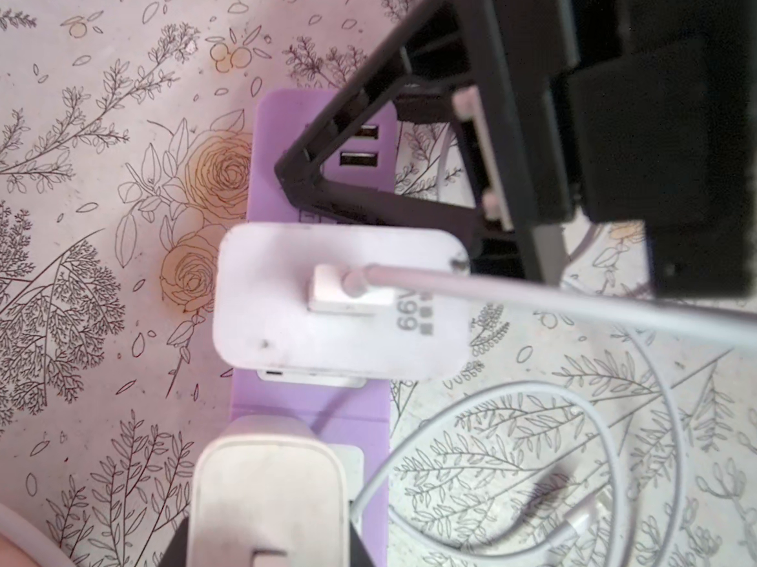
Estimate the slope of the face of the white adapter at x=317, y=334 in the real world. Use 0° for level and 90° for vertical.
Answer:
7°
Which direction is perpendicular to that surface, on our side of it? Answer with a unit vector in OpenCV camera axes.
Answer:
x=0.16, y=-0.09, z=-0.98
